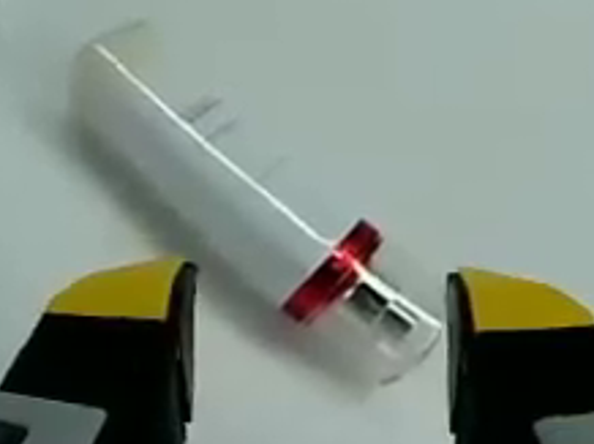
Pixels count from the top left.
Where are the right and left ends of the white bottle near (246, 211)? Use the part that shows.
(423, 356) and (84, 48)

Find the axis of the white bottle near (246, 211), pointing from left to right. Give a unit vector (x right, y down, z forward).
[0.74, 0.66, -0.07]

